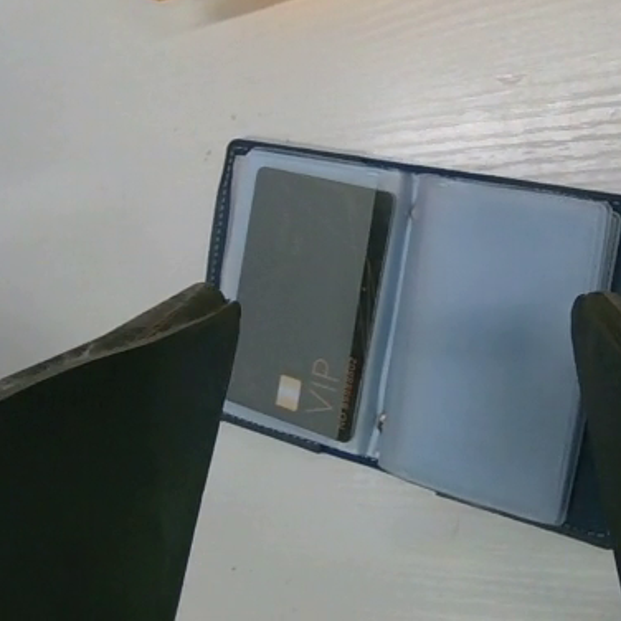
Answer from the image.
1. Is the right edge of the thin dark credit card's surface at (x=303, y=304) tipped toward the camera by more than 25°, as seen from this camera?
Yes.
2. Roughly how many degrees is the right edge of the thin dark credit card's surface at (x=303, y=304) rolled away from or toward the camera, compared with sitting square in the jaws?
27° toward the camera.
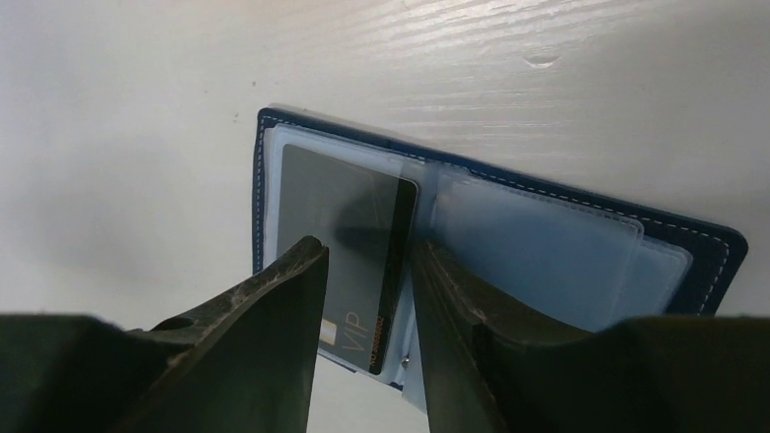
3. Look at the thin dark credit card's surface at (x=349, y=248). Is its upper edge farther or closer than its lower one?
Closer.
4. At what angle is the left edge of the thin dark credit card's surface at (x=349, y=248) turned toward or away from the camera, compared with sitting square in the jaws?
29° away from the camera.
